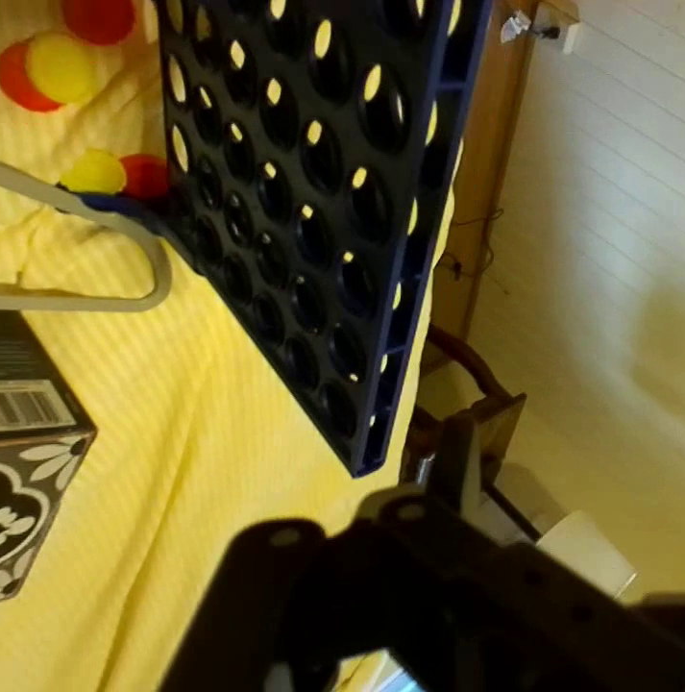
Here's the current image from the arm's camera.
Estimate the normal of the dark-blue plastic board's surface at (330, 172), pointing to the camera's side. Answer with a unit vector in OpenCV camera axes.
(-0.86, 0.27, -0.42)
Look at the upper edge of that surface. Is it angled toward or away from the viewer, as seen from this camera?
Toward
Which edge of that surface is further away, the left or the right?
Left
